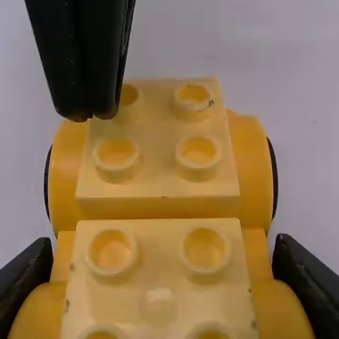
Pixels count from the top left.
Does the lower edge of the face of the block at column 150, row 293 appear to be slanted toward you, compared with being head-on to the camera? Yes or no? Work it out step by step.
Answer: Normal (right, down, forward): [-0.04, -0.53, -0.85]
Result: yes
